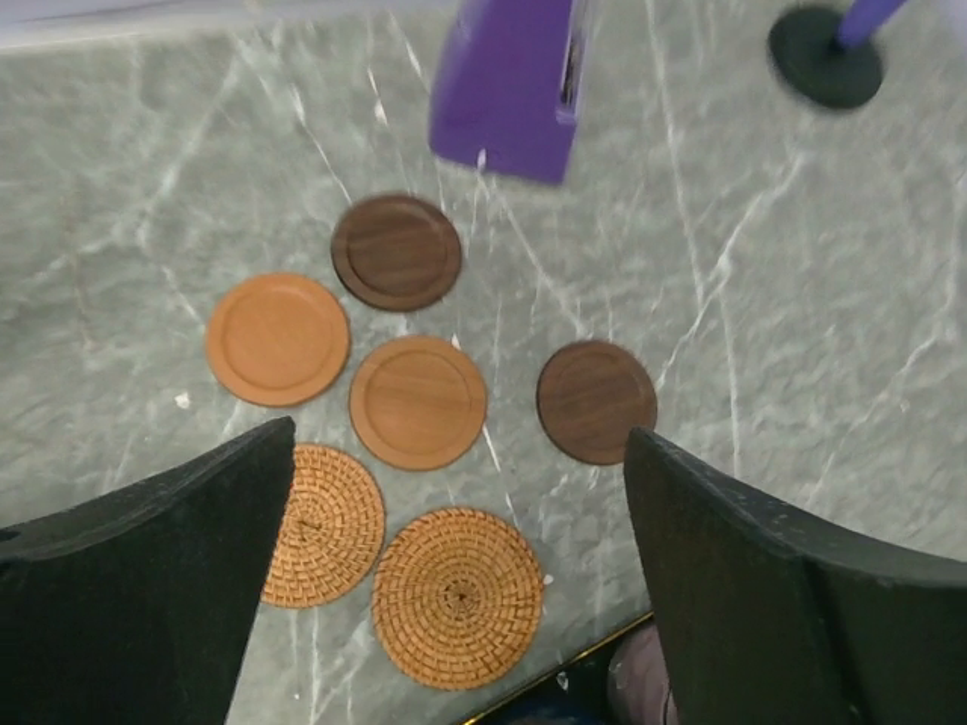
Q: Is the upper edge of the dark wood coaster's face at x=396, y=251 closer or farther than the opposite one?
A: farther
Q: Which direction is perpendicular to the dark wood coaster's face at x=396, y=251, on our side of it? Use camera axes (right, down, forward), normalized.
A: (0.20, -0.26, -0.94)
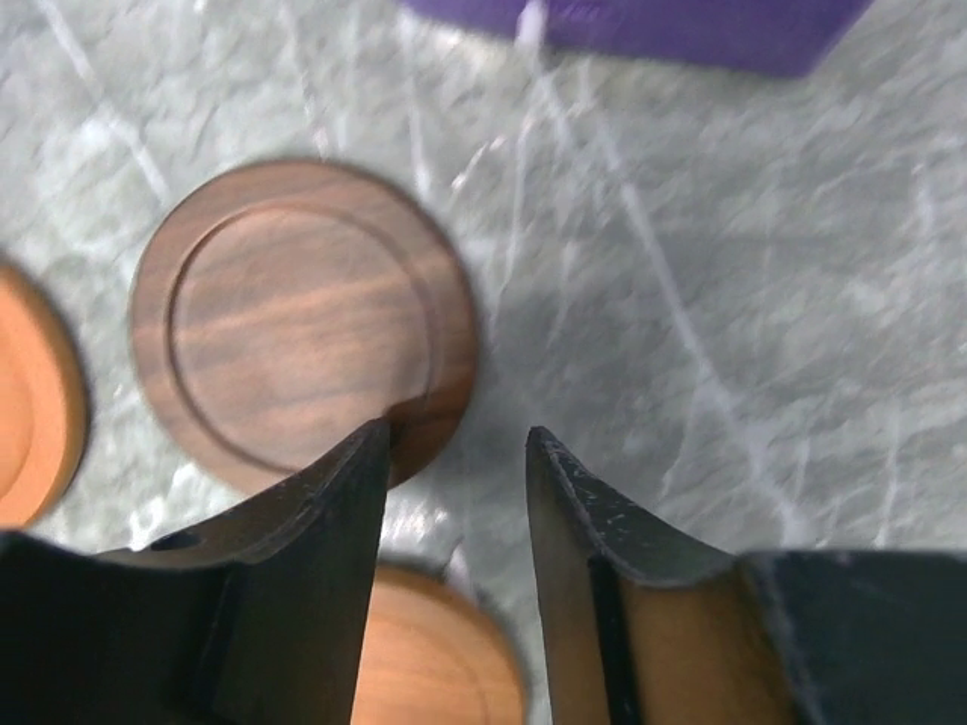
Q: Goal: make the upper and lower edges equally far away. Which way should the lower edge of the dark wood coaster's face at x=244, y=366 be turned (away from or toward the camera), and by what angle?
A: turn it 7 degrees toward the camera
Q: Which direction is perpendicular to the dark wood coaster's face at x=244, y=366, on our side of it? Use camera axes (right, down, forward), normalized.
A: (0.01, 0.11, -0.99)
